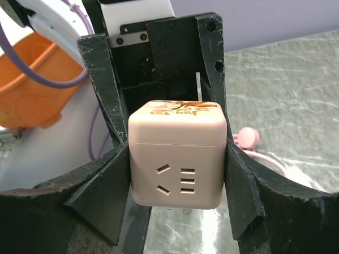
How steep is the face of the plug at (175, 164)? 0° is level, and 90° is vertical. 56°
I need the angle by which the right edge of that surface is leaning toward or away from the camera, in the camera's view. toward by 8°
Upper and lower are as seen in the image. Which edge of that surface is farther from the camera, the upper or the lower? lower
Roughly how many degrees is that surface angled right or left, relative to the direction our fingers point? left by 5°
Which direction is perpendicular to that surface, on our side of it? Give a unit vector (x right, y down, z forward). (-0.15, 0.28, -0.95)
